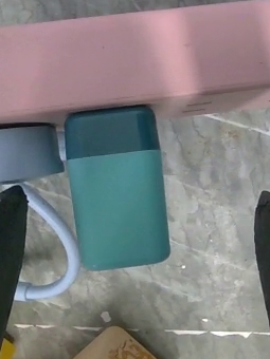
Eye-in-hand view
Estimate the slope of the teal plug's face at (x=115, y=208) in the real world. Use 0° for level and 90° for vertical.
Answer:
15°
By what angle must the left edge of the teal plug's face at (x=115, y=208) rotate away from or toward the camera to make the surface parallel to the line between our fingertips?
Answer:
Turn it 2° away from the camera
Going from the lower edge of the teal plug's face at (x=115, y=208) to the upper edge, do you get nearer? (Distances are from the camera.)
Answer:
Yes
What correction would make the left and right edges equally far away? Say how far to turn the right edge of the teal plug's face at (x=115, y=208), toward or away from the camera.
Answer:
Turn it 4° away from the camera
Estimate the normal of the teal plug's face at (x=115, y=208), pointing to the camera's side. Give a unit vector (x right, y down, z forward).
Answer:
(-0.02, 0.12, -0.99)
